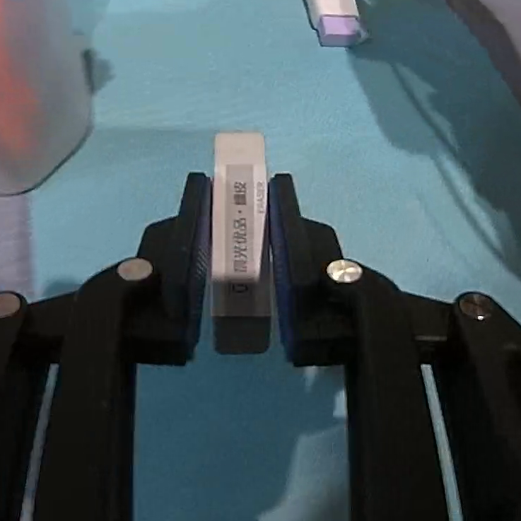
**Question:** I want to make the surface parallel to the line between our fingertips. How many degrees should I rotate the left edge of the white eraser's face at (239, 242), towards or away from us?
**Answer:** Turn it 2 degrees away from us

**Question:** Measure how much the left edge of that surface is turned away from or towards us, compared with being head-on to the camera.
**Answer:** 3 degrees towards us

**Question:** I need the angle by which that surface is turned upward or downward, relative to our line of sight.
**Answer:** 13 degrees upward

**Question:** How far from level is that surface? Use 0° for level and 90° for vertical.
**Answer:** 5 degrees

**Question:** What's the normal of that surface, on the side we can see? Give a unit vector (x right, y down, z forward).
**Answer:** x=0.09, y=-0.19, z=-0.98

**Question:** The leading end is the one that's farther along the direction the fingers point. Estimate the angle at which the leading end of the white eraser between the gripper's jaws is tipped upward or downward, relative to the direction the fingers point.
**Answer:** 39 degrees upward

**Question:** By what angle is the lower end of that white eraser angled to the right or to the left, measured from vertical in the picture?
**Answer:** 1 degree to the right

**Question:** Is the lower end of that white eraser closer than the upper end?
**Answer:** Yes

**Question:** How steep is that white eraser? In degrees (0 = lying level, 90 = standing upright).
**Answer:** 3 degrees

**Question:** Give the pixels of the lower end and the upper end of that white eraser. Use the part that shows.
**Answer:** (242, 353) and (239, 132)

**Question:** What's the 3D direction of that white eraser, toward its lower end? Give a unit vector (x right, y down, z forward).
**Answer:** x=0.03, y=0.98, z=-0.20

